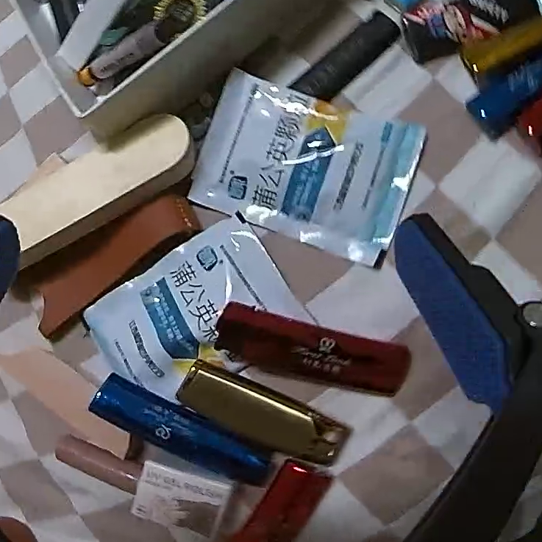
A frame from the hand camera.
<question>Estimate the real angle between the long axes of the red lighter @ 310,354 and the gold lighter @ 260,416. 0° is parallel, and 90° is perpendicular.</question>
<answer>9°</answer>
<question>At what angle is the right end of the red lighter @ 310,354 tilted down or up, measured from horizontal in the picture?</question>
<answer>16° down</answer>
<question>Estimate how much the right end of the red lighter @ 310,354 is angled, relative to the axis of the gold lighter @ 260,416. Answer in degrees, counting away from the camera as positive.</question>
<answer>2</answer>
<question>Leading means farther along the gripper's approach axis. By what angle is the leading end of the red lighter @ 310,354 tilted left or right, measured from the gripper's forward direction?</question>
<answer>70° left</answer>
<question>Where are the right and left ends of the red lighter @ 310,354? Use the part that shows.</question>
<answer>406,377 and 216,324</answer>
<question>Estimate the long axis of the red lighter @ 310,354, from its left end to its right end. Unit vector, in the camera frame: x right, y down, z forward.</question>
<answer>x=0.95, y=0.32, z=-0.01</answer>
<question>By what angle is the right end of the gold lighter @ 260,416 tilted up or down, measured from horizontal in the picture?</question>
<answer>26° down</answer>
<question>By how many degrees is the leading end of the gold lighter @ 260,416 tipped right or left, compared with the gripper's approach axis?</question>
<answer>62° left</answer>
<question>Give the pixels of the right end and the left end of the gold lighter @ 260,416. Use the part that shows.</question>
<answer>340,450 and 182,375</answer>
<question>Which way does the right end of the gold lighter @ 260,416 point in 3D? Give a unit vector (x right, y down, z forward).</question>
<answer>x=0.89, y=0.46, z=-0.06</answer>
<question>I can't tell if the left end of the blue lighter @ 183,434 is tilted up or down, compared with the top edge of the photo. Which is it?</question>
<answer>Up</answer>
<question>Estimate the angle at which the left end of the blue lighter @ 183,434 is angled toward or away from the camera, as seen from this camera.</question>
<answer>2° away from the camera</answer>
